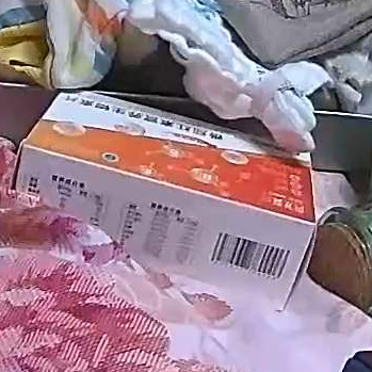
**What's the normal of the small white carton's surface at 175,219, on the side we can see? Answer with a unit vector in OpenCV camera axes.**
(-0.05, 0.32, -0.95)

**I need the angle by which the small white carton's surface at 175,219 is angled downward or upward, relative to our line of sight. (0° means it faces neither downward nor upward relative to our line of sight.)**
Downward by 21°.

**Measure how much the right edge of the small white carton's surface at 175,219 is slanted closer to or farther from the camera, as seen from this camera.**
Closer to the camera by 4°.

